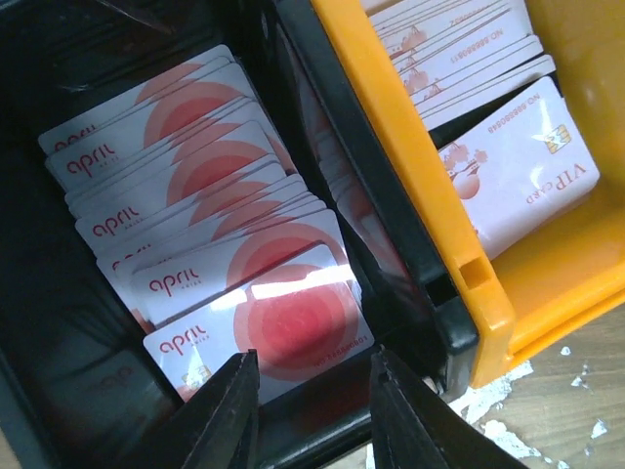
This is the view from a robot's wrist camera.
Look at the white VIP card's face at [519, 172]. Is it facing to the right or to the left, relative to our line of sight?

right

